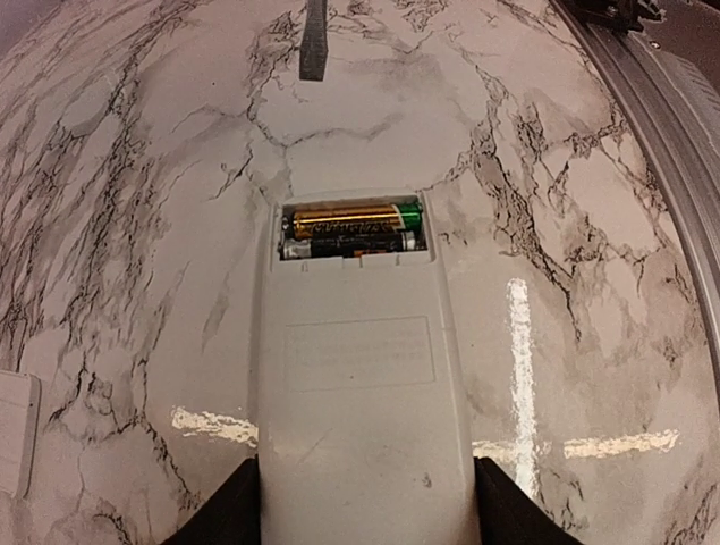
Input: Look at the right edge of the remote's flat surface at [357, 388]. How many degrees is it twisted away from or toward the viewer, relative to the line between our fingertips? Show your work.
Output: Normal (right, down, forward): (-0.05, -0.51, -0.86)
Line between the fingertips: (1.00, -0.02, -0.03)
Result: 1° toward
